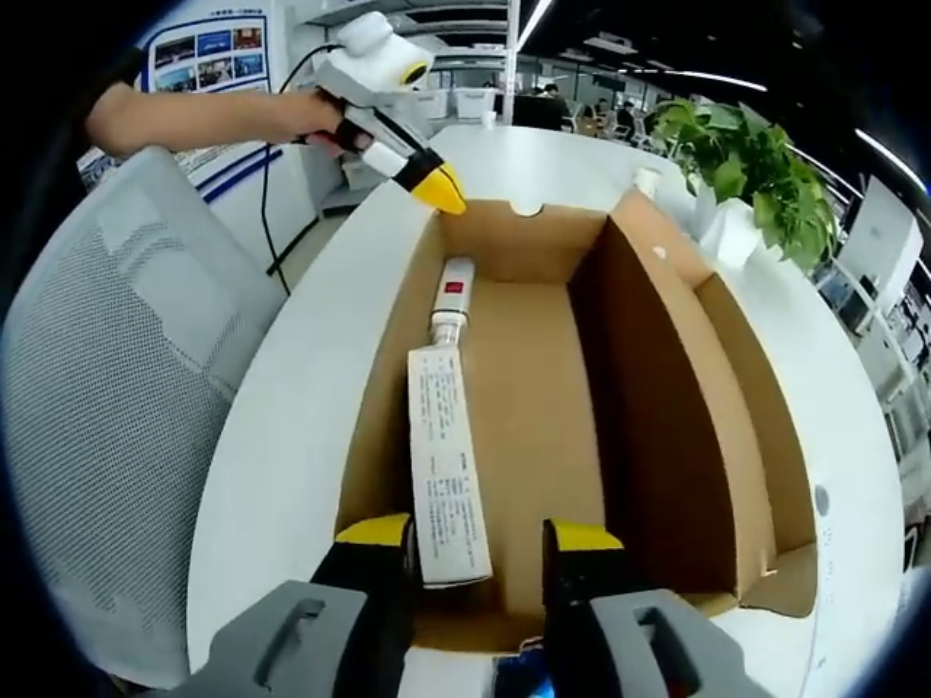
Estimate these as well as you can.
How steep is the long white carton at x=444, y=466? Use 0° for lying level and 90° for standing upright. 1 degree.
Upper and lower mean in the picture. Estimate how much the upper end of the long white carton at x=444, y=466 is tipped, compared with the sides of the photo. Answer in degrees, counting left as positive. 6
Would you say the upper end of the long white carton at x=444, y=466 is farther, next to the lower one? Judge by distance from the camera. Yes.
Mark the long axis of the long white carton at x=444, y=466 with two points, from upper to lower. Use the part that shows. x=434, y=346 and x=458, y=585
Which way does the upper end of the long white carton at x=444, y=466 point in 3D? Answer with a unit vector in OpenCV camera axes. [-0.11, -0.73, 0.67]
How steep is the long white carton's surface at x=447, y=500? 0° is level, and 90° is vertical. 2 degrees.
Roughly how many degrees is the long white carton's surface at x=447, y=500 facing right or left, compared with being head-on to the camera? 3 degrees left.
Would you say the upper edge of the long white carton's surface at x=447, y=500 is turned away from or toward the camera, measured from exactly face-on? Away.
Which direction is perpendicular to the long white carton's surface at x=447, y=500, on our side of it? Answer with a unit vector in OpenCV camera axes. [0.00, -0.68, -0.73]
